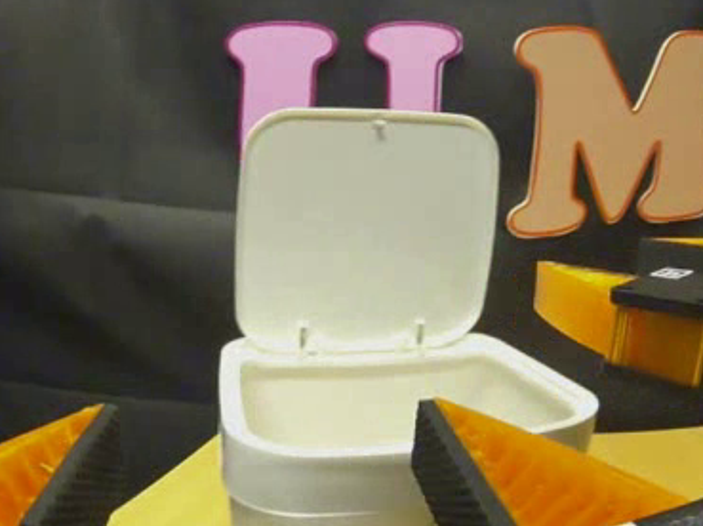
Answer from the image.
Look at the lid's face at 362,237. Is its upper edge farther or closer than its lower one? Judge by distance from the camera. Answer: closer
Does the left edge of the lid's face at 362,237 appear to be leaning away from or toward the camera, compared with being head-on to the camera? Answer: toward the camera
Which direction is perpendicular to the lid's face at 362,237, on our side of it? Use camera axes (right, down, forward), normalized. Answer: (0.24, 0.32, -0.92)
